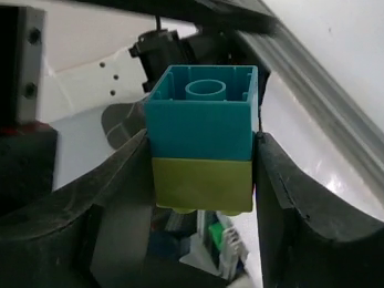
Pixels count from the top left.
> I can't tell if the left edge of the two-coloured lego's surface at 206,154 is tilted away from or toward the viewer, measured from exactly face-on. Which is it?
Away
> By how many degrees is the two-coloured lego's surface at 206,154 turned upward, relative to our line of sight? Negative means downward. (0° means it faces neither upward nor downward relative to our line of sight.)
-32
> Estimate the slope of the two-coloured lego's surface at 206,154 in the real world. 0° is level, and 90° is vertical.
55 degrees
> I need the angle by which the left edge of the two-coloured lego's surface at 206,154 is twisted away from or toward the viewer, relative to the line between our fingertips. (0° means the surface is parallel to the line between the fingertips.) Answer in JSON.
{"direction": "away", "degrees": 7}
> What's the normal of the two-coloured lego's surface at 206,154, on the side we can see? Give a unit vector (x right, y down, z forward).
x=-0.20, y=0.50, z=-0.84
